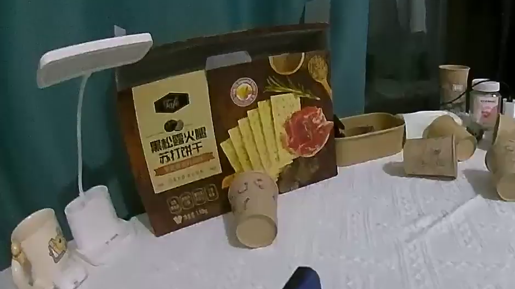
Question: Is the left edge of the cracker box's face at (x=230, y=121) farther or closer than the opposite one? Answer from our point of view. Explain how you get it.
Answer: Normal (right, down, forward): (0.27, 0.24, -0.93)
Result: closer

